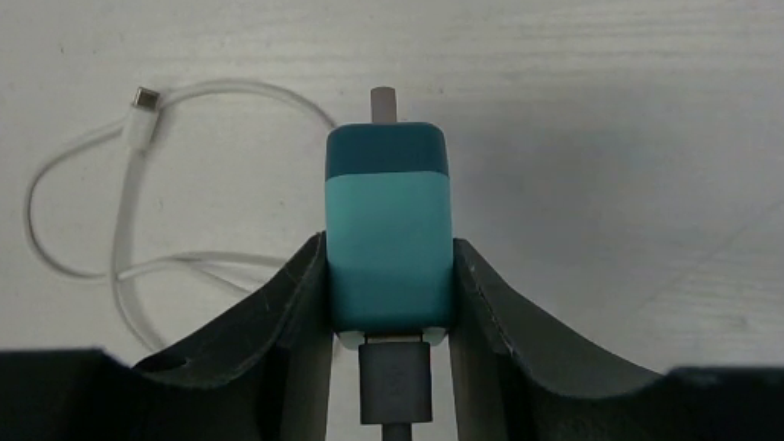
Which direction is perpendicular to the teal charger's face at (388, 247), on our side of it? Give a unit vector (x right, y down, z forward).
[-0.01, -0.11, -0.99]
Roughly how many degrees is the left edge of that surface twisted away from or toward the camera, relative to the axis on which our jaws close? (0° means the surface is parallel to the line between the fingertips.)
0 deg
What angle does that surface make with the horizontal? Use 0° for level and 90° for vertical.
25 deg
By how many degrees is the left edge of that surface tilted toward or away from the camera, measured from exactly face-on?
1 deg away from the camera
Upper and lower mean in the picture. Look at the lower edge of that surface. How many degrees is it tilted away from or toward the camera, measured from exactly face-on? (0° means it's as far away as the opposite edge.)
4 deg toward the camera
